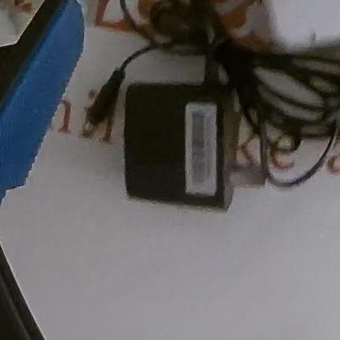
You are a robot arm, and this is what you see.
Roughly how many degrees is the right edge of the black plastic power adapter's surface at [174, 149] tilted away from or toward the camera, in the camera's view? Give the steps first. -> Normal (right, down, forward): (-0.30, 0.23, -0.93)
Result: toward the camera by 17 degrees
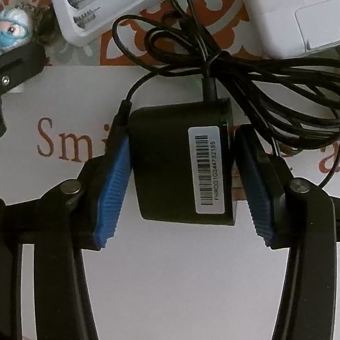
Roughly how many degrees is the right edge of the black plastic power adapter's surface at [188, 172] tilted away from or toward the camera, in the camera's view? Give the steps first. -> Normal (right, down, forward): (-0.27, 0.38, -0.89)
Result: toward the camera by 13 degrees
